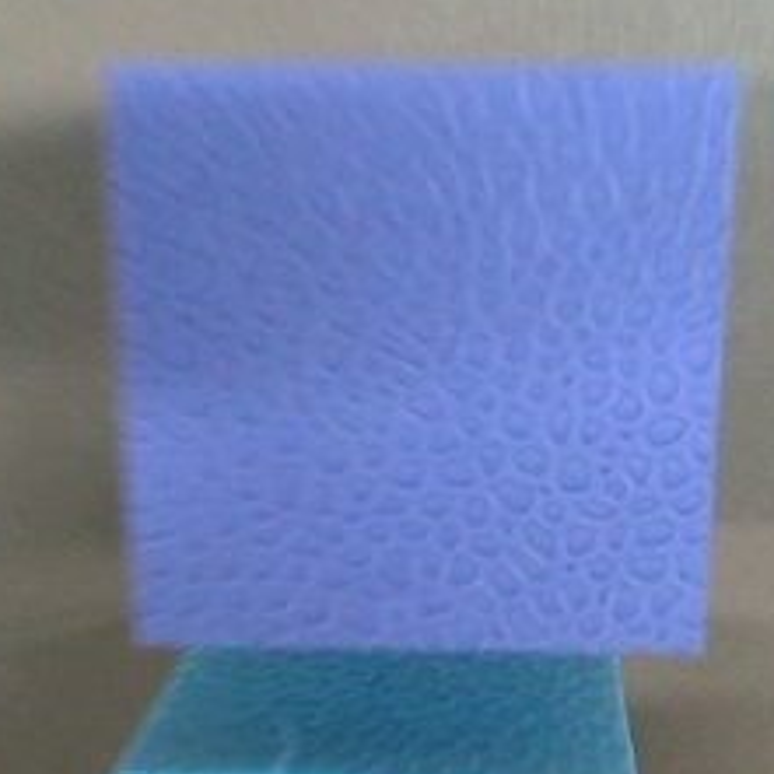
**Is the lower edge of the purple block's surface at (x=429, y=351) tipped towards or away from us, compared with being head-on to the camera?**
Away.

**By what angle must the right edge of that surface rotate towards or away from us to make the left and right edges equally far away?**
Turn it away from us by 2°.

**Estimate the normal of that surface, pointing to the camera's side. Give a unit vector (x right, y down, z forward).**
(-0.07, 0.21, -0.97)

